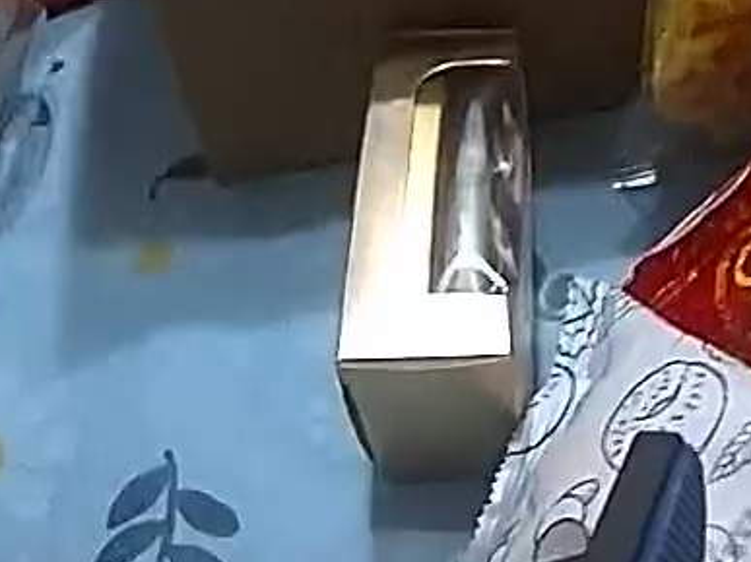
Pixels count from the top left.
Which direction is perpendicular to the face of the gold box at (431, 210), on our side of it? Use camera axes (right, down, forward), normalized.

(-0.14, -0.63, -0.76)

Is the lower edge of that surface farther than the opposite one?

nope

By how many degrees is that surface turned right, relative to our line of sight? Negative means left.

-7

